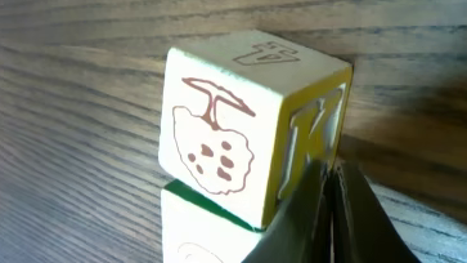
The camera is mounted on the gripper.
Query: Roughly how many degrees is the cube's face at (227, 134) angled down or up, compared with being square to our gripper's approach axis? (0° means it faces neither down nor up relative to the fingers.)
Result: 18 degrees up
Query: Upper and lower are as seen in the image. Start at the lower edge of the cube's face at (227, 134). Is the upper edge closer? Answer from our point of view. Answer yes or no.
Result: yes
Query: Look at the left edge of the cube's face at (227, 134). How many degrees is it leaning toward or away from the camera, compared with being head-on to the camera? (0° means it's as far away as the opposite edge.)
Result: 44 degrees away from the camera
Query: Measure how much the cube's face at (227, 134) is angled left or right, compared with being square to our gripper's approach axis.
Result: 29 degrees left
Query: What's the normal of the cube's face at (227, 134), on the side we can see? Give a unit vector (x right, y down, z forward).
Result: (-0.65, 0.29, -0.71)
